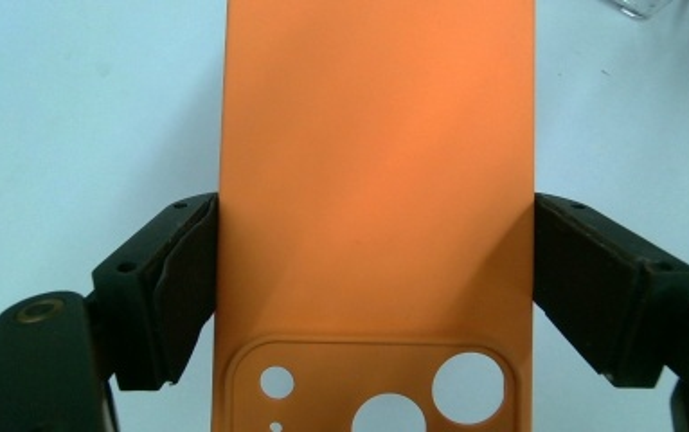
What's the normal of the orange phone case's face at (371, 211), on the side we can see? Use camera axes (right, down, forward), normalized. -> (0.00, -0.05, -1.00)
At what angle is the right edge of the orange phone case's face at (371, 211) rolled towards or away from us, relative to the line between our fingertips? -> 0°
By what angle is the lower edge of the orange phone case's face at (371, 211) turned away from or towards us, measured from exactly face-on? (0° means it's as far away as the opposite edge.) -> 4° towards
